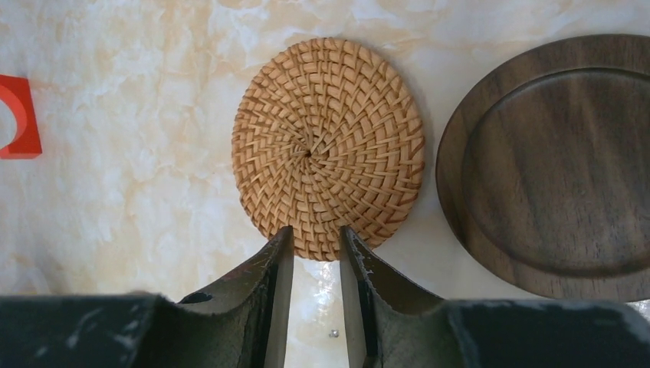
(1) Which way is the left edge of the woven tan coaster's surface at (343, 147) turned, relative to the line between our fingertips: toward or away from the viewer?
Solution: away from the viewer
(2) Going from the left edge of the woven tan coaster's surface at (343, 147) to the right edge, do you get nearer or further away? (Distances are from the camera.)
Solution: nearer
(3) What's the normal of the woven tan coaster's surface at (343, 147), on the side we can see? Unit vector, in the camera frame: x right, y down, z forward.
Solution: x=-0.49, y=0.08, z=-0.87
